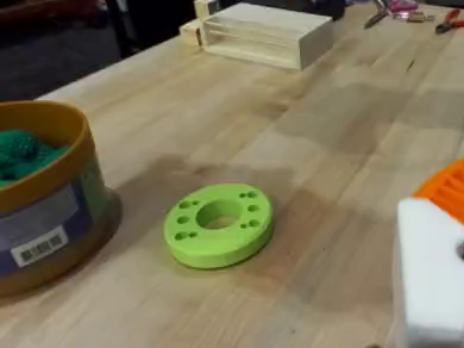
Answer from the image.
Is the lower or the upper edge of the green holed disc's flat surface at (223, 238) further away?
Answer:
the upper edge
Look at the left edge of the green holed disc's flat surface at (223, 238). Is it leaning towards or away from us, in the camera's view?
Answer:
away from us
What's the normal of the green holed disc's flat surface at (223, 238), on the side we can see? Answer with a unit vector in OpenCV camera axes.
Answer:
x=-0.15, y=-0.79, z=-0.60
